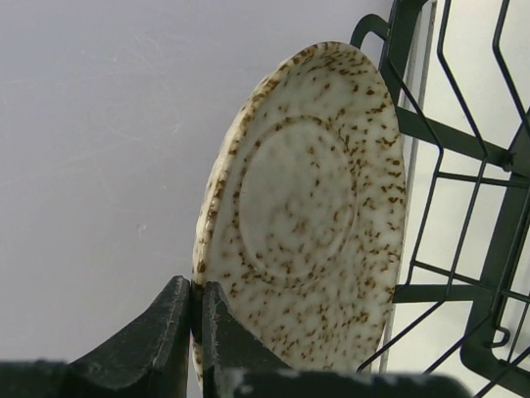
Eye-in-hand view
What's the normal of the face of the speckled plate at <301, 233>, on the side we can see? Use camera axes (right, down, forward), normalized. (0.62, 0.13, -0.77)
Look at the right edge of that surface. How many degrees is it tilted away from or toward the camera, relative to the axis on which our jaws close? 32° away from the camera.
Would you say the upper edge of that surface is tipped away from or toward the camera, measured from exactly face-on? Toward the camera.
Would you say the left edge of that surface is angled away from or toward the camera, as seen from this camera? Toward the camera.
